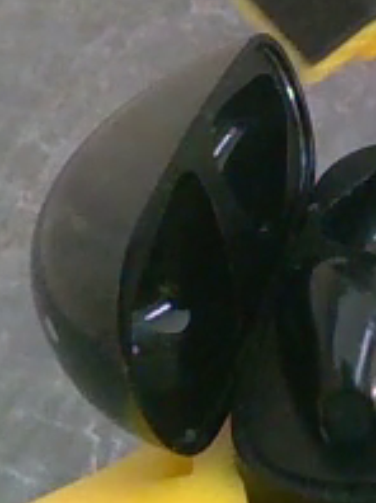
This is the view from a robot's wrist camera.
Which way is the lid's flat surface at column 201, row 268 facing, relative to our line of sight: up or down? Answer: up
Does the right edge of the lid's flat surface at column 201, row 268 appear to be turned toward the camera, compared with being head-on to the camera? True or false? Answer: false
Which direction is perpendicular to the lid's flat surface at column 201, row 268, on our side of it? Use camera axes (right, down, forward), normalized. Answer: [0.83, -0.15, -0.54]
